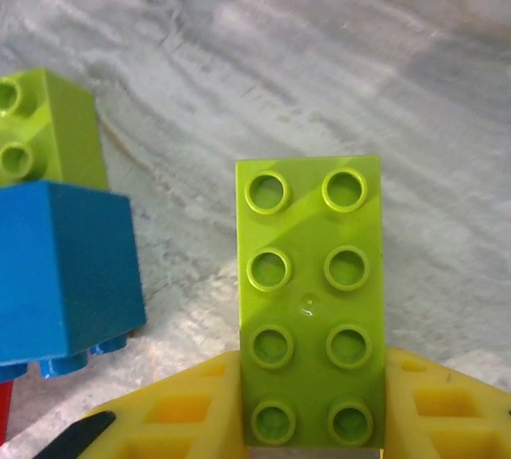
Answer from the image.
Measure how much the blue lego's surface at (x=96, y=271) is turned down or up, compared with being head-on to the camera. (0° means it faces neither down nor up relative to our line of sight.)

up by 9°

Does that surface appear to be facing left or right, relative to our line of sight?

right

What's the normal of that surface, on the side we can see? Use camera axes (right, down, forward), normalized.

(0.95, -0.14, -0.27)

